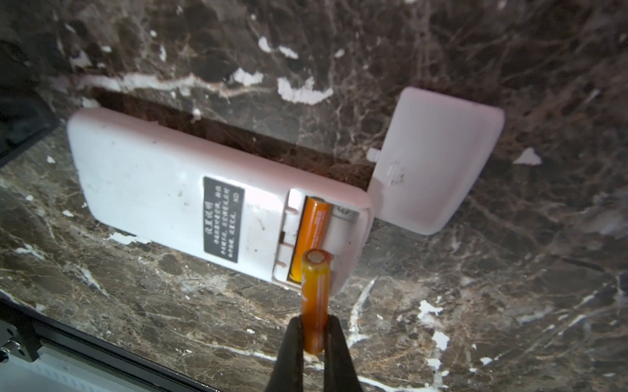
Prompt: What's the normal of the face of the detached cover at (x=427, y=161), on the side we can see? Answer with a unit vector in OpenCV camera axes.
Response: (-0.24, 0.41, -0.88)

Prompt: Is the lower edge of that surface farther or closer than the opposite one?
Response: Farther

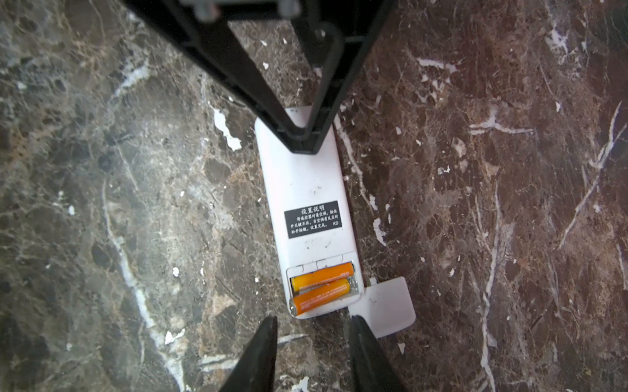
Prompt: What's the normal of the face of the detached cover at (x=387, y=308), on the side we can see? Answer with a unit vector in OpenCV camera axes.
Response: (0.13, -0.20, -0.97)

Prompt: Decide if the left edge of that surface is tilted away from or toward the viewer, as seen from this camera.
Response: Toward

